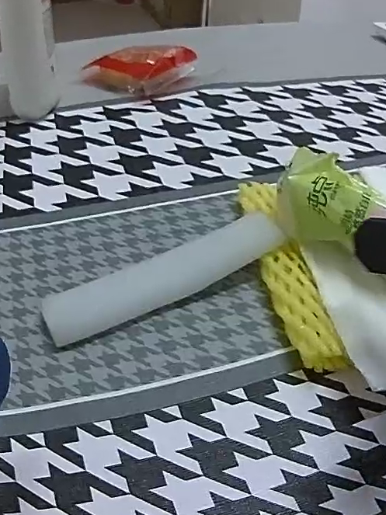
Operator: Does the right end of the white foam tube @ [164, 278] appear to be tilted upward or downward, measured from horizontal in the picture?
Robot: up
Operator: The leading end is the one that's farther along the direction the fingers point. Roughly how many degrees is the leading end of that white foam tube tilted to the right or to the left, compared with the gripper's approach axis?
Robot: right by 63 degrees
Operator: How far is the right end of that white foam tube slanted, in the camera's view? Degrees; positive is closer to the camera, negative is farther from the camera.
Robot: -14
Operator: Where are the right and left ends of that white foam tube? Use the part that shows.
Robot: [280, 225] and [47, 328]
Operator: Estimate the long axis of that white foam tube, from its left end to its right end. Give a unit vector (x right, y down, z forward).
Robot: (0.87, -0.39, 0.30)
